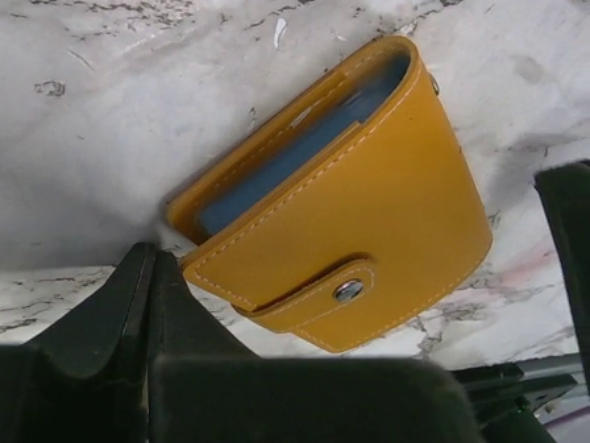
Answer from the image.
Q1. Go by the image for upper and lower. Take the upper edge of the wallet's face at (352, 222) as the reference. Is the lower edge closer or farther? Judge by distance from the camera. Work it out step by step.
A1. Normal (right, down, forward): x=0.46, y=0.67, z=-0.59
Result: farther

